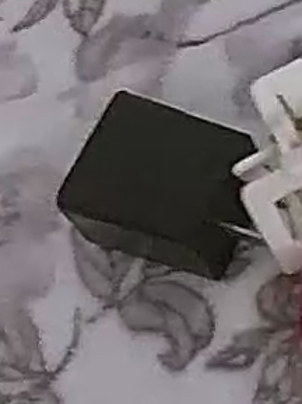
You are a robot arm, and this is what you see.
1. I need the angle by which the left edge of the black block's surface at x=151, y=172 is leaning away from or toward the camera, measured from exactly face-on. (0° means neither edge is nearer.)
Away by 25 degrees.
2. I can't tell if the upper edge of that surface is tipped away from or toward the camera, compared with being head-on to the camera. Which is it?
Away.
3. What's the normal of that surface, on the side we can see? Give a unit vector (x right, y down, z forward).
[-0.38, -0.43, -0.82]
